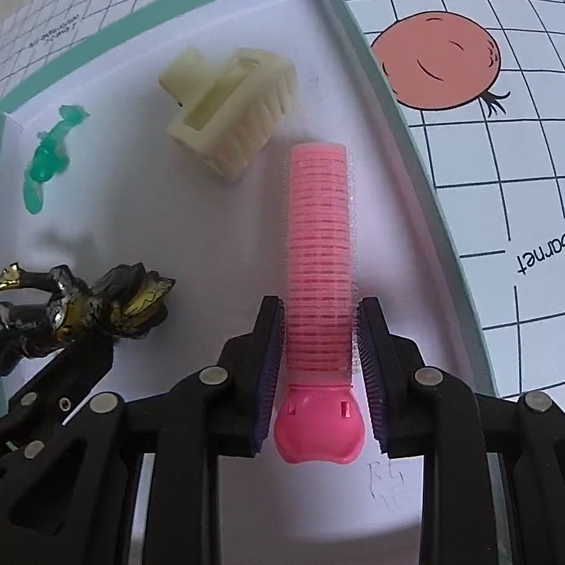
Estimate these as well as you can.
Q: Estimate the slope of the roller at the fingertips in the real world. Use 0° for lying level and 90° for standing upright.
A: 1 degree
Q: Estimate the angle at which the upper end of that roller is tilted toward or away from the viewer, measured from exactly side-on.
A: away by 4 degrees
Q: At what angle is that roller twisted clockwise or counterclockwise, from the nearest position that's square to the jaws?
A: CCW by 1 degree
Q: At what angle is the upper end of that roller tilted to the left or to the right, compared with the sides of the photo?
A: left by 1 degree
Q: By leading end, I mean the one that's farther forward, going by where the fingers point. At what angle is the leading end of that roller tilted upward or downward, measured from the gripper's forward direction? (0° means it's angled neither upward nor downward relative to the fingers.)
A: up by 57 degrees
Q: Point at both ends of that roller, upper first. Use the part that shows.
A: 317,143 and 320,465
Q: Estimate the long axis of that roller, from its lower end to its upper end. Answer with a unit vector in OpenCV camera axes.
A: (0.01, -0.99, 0.12)
